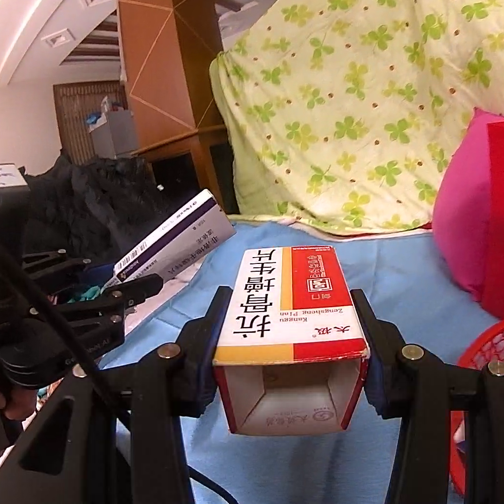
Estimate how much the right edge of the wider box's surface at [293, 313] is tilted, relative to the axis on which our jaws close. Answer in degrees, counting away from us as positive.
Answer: -2
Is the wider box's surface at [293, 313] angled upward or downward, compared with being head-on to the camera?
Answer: upward
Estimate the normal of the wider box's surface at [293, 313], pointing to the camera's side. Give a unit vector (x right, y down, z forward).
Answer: x=-0.08, y=-0.91, z=-0.41
